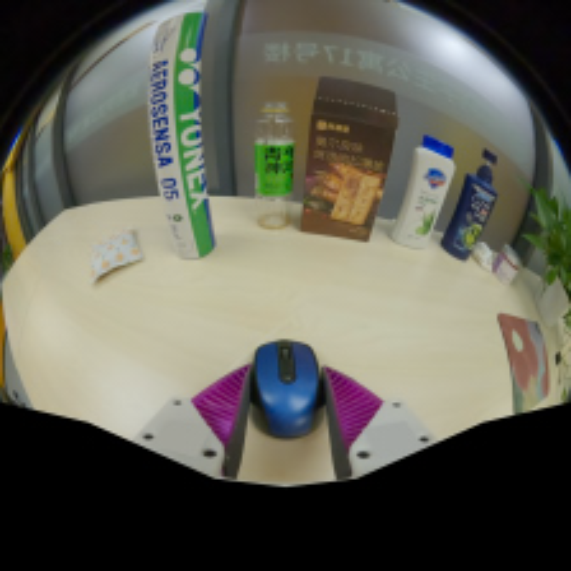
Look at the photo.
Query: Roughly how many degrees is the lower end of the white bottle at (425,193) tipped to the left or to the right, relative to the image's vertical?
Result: 18° to the left
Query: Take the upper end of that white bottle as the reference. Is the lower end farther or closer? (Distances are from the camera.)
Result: farther
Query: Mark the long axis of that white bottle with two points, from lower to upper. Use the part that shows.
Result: (405,246) and (439,141)
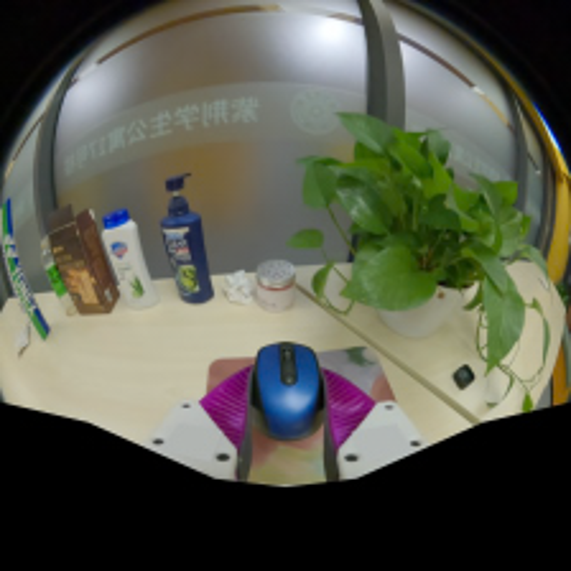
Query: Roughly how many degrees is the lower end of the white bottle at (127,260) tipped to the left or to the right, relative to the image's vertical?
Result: 17° to the right
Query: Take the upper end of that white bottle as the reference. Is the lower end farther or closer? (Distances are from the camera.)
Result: farther
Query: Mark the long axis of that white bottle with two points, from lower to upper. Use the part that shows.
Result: (145,309) and (115,210)
